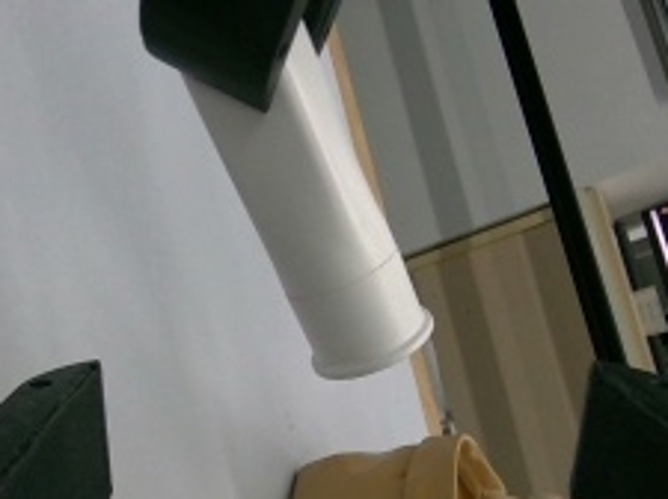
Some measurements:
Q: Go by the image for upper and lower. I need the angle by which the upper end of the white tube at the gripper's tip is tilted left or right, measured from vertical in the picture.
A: Left by 23 degrees.
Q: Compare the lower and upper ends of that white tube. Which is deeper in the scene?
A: Lower.
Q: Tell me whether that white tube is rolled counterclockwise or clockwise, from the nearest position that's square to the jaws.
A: Counterclockwise.
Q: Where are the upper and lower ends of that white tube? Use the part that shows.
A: (245, 49) and (382, 368)
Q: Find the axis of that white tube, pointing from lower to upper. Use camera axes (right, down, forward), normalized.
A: (-0.39, -0.89, -0.24)
